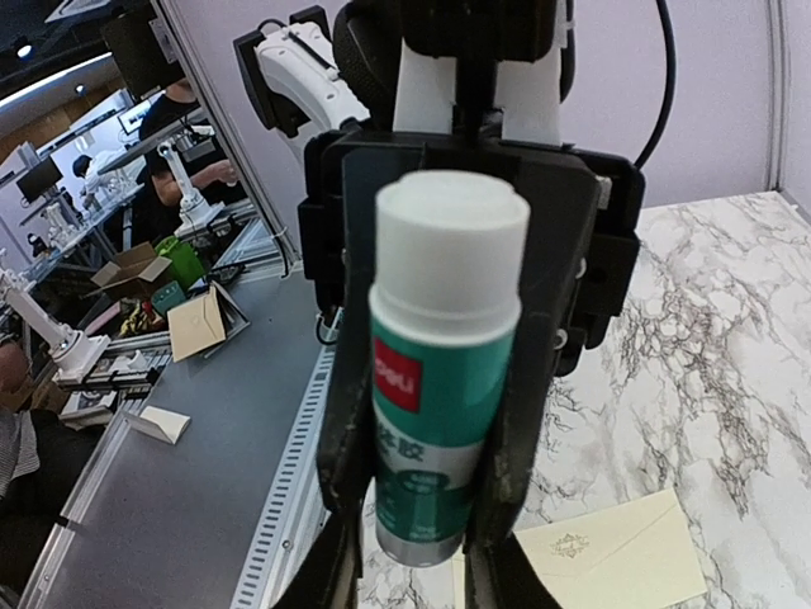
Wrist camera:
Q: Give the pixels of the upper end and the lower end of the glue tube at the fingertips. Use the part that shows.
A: [458, 171] and [414, 566]
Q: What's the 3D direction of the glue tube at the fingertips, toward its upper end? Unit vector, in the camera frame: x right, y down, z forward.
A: [0.04, -0.87, -0.50]
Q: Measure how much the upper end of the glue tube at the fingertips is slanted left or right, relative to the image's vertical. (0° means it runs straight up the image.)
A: 6° right
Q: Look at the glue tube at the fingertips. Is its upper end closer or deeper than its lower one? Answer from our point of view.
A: closer
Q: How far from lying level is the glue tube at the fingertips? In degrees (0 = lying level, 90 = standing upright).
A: 68°
